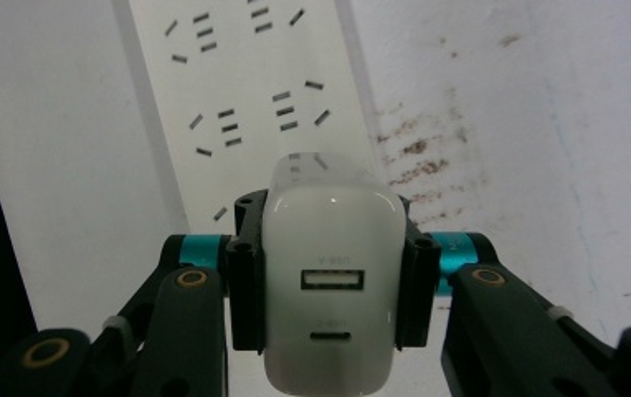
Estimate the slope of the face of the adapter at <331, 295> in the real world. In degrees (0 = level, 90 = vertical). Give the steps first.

Normal (right, down, forward): (0.08, 0.23, -0.97)
Up: (-0.10, 0.09, -0.99)
Result: 13°

